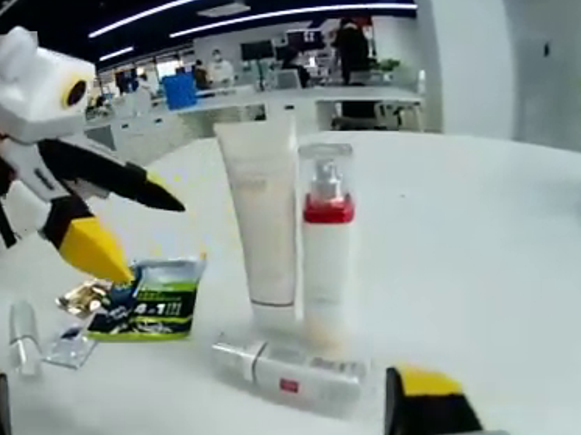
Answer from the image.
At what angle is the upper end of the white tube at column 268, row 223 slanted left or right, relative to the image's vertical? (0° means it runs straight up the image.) 5° left
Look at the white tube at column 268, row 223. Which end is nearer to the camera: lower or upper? upper
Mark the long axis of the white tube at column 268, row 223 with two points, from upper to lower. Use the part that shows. column 256, row 118 and column 274, row 329
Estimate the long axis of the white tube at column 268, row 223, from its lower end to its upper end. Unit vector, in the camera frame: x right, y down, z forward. (-0.06, -0.92, -0.38)
